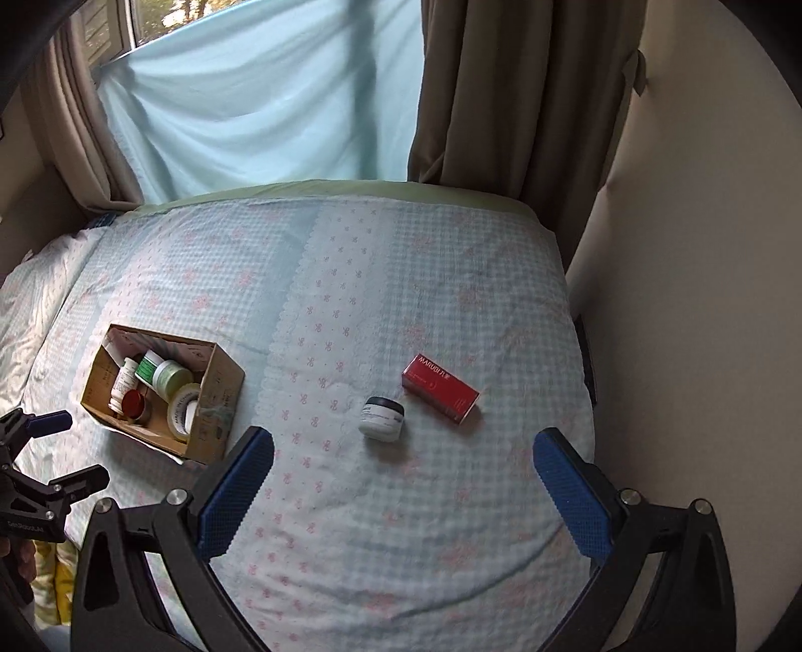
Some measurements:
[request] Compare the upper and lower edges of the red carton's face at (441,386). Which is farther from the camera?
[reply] the upper edge
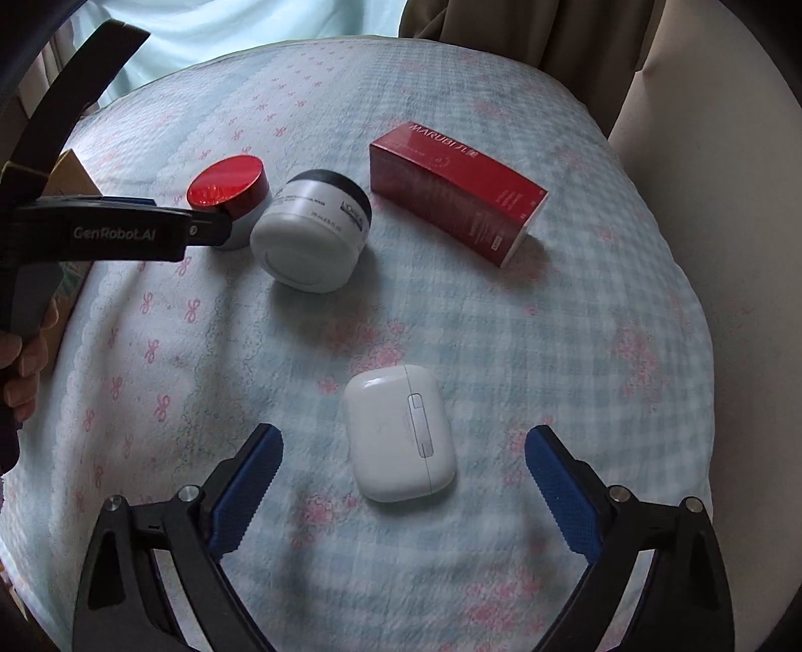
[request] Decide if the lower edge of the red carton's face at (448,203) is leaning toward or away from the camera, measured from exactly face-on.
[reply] away from the camera
